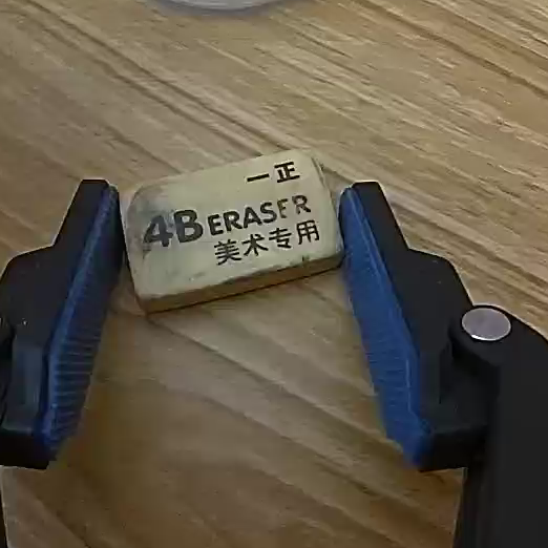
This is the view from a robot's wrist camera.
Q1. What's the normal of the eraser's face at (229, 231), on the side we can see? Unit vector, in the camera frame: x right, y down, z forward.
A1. [0.08, -0.24, -0.97]

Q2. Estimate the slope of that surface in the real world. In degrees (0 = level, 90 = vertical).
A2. 5°

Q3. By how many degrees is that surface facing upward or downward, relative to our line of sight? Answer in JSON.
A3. {"direction": "up", "degrees": 17}

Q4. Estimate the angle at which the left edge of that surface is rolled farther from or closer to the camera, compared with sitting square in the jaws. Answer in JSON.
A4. {"direction": "none", "degrees": 0}

